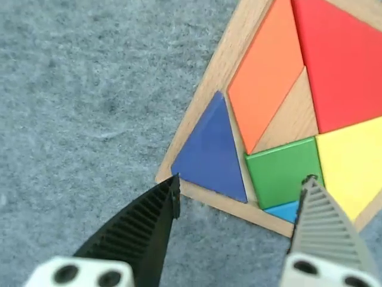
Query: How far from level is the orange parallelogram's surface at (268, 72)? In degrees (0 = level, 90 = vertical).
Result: 3°.
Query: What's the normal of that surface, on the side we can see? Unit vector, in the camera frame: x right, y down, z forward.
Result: (-0.09, 0.37, -0.93)
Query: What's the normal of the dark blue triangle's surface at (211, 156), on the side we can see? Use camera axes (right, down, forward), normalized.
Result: (-0.01, 0.38, -0.92)
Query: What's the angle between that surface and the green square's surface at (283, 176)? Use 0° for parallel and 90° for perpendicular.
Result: 3°.
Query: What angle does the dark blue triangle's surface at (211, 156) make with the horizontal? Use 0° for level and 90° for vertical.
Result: 1°.
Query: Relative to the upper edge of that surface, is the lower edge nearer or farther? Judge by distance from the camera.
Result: Farther.
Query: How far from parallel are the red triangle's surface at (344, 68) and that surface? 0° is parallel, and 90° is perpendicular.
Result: 2°.
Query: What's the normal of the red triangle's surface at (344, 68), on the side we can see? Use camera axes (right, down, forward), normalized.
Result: (-0.03, 0.35, -0.94)
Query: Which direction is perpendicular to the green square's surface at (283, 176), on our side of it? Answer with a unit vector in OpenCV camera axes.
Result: (-0.04, 0.41, -0.91)
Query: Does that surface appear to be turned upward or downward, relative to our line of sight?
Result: Downward.
